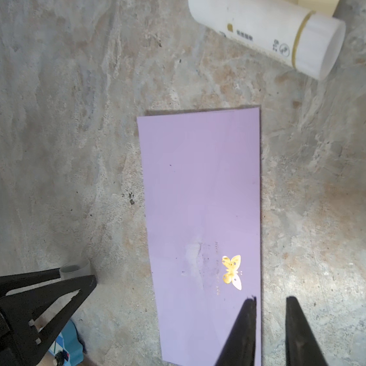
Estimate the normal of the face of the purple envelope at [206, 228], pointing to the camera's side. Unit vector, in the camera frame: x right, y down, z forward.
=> [-0.71, 0.14, -0.69]
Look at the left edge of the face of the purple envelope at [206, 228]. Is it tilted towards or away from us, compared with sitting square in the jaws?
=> away from us
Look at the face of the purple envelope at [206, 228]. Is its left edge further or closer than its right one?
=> further
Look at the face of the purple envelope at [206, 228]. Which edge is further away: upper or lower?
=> the lower edge
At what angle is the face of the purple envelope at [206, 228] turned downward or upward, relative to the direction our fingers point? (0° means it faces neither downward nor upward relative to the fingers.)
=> upward by 17 degrees
